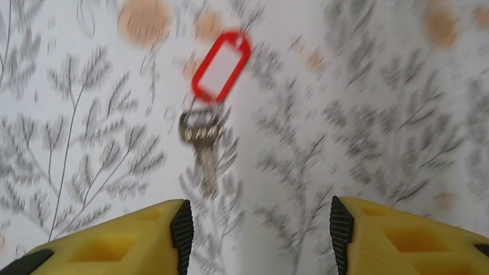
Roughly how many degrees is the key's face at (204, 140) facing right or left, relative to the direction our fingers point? right by 12°
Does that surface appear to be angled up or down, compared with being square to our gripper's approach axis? up
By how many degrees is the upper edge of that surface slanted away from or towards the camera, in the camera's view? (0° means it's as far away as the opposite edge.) towards the camera by 5°
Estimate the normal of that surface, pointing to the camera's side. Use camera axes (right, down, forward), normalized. (0.14, 0.07, -0.99)
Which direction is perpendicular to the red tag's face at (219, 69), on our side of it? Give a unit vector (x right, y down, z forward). (0.19, 0.09, -0.98)
